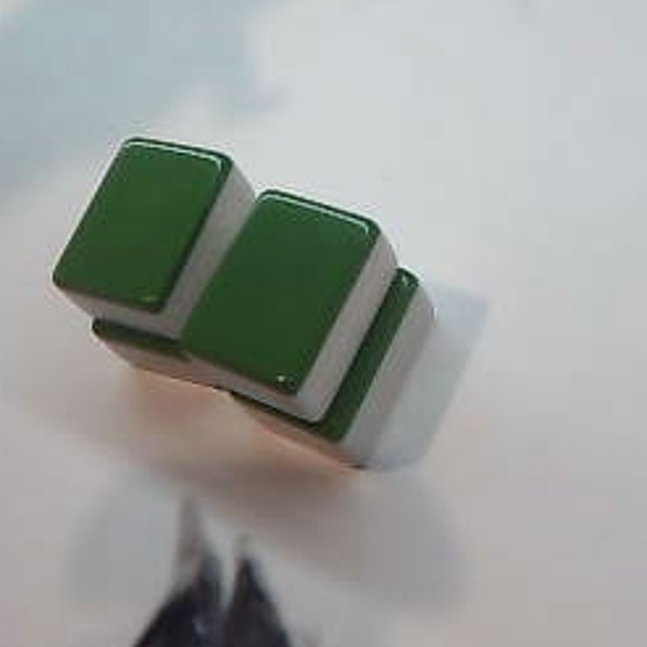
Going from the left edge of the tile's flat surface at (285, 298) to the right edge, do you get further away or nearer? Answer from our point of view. Nearer
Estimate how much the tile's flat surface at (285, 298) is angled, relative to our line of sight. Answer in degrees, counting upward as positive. 27
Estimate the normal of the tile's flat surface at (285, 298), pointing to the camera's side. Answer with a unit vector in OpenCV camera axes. x=-0.31, y=-0.41, z=-0.86
